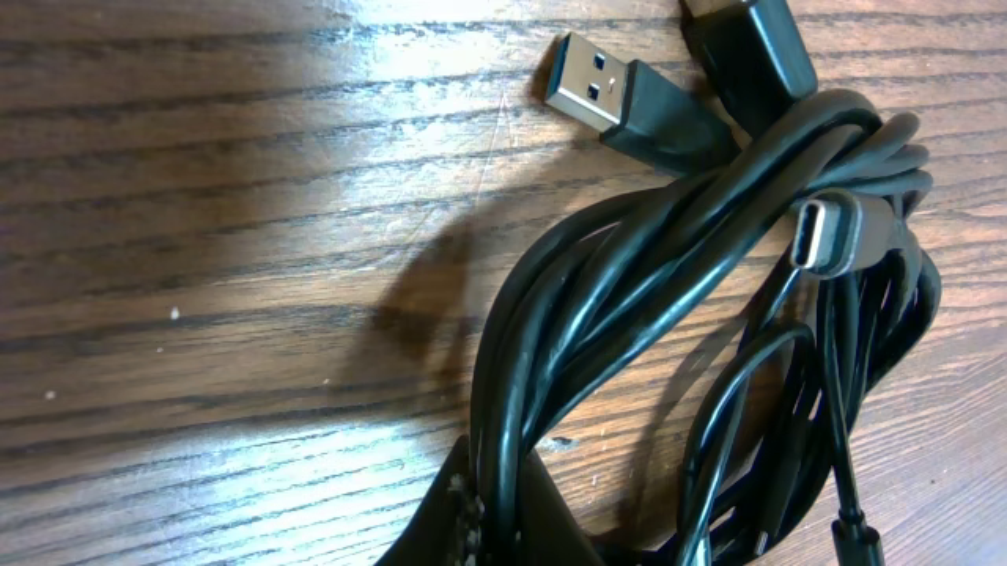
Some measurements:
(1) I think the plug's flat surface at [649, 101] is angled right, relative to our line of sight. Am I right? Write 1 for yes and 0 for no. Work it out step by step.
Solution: Normal (right, down, forward): x=0.46, y=0.16, z=-0.87
Result: 1
